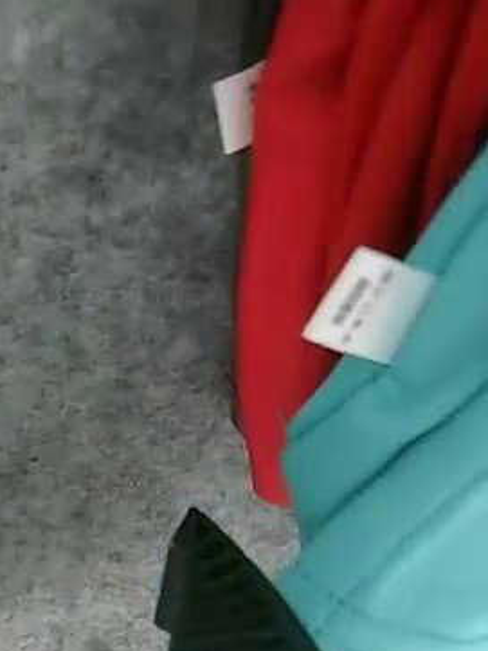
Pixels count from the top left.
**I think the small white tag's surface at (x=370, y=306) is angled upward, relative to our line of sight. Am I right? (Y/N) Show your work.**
Normal (right, down, forward): x=0.50, y=0.41, z=-0.77
Result: N

